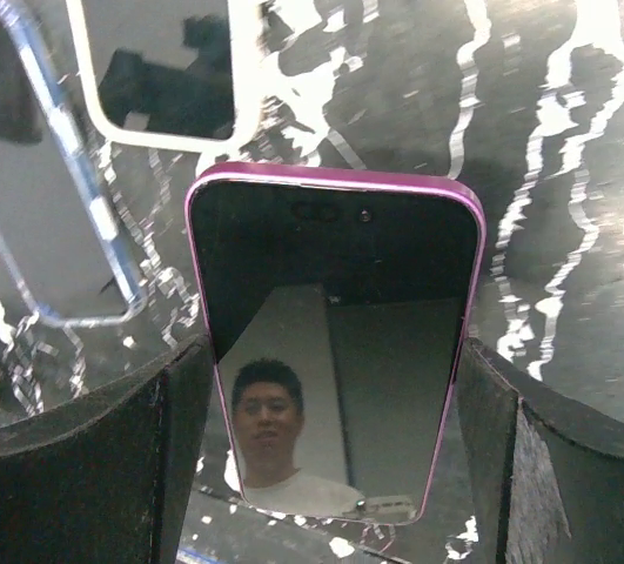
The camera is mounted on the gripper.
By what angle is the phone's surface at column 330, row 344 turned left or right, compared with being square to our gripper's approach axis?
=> 4° left
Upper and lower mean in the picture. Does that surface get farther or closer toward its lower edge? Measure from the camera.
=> farther
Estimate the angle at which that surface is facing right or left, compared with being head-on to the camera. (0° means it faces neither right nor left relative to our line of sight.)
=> 8° left
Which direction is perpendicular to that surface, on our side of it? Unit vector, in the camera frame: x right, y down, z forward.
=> x=-0.14, y=0.56, z=-0.82
